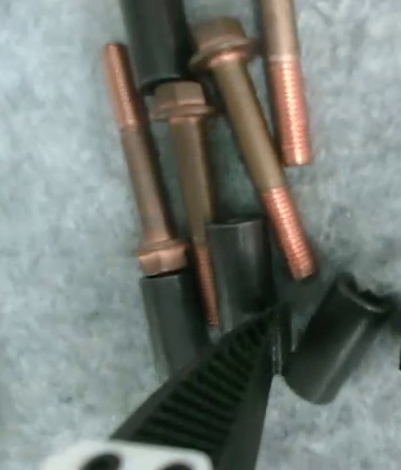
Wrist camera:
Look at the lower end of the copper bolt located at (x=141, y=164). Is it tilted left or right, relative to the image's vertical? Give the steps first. Ends: lower (x=166, y=272); upper (x=112, y=43)
Result: right
